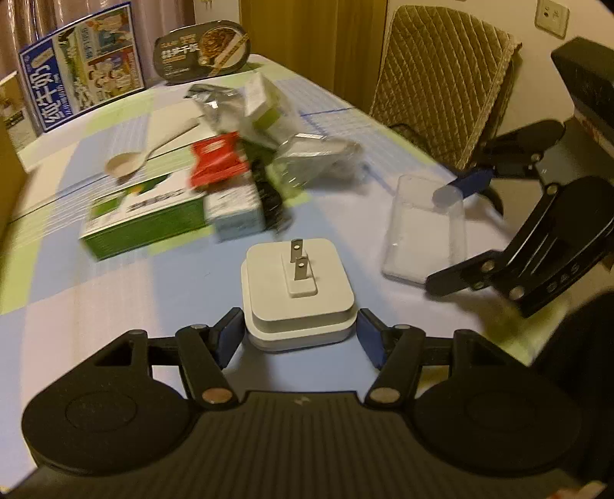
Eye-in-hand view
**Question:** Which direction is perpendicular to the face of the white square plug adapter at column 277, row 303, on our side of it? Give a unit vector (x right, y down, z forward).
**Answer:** (0.06, -0.65, -0.76)

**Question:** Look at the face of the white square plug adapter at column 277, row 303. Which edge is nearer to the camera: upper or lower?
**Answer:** The lower edge

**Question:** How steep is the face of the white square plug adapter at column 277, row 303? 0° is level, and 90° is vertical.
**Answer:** 3°

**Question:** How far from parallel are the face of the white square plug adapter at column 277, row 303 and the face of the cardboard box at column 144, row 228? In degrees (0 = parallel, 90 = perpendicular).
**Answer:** 85°

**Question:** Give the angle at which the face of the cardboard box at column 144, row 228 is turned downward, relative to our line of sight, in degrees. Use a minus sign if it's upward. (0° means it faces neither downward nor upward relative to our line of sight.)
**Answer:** 37

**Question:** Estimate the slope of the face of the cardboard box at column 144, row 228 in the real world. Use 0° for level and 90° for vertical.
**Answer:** 85°

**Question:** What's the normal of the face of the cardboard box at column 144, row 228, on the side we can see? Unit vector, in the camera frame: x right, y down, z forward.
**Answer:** (0.39, 0.66, -0.65)

